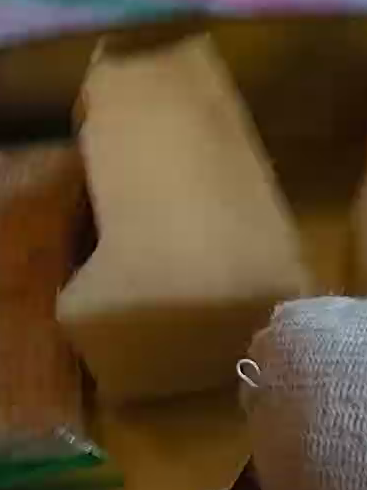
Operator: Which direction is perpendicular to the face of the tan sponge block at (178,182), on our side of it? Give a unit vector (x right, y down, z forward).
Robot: (-0.02, -0.48, -0.88)
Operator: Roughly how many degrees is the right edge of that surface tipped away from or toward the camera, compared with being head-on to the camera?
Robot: Toward by 1 degree
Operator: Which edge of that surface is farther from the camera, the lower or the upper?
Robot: Upper
